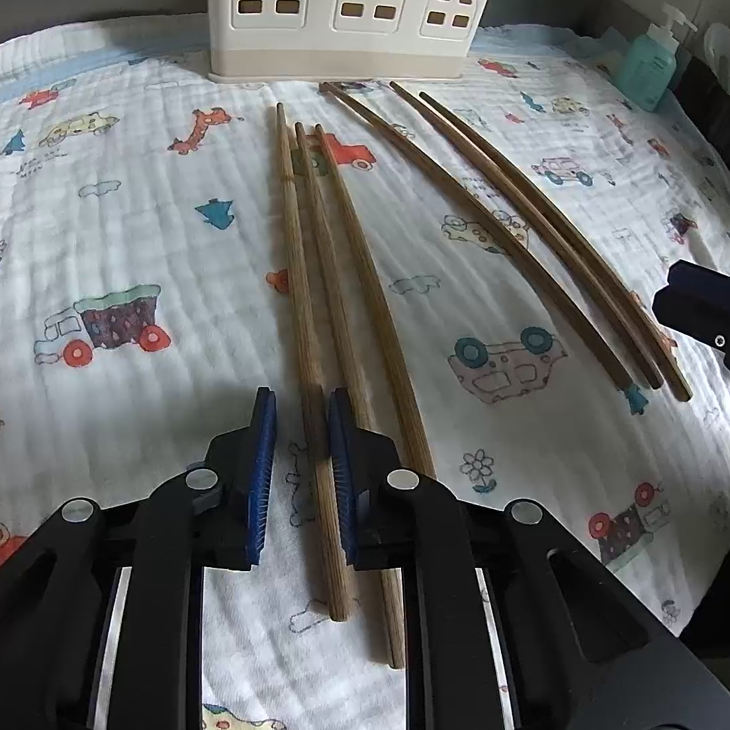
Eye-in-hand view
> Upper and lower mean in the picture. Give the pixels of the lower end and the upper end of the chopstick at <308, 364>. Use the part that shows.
<339, 621> and <278, 103>
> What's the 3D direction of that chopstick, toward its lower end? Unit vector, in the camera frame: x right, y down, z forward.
[0.17, 0.92, -0.35]
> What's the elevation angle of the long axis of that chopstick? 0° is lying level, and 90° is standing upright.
0 degrees
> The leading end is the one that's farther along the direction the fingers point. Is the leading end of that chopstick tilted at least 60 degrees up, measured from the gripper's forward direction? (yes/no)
no
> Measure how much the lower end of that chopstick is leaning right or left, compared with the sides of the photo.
right by 7 degrees
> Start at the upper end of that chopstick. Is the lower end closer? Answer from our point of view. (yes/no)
yes
